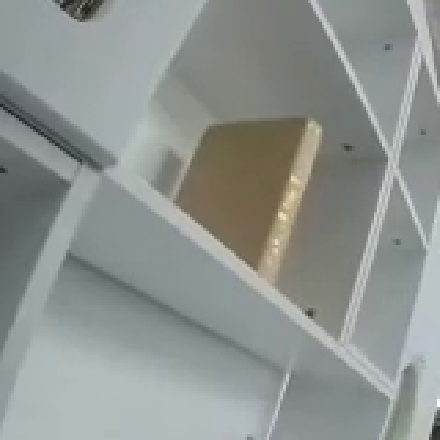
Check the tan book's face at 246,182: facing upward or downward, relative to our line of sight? up
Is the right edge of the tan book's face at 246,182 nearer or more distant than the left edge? nearer
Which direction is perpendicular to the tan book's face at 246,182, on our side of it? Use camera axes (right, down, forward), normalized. x=-0.48, y=-0.50, z=-0.72
